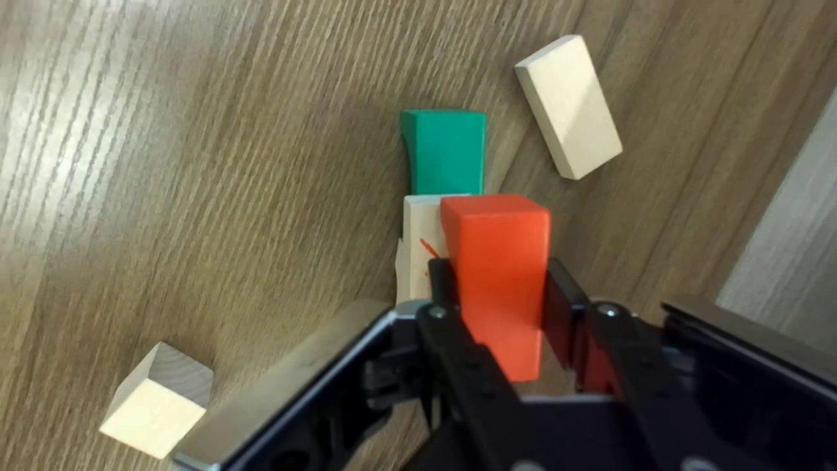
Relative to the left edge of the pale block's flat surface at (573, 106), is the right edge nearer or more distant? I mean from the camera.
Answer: More distant
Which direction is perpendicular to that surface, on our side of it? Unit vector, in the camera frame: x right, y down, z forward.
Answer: x=0.23, y=0.31, z=-0.92
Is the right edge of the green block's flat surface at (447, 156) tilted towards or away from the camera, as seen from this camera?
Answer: Away from the camera
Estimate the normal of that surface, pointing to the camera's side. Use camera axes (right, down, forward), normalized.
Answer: x=0.18, y=0.28, z=-0.94
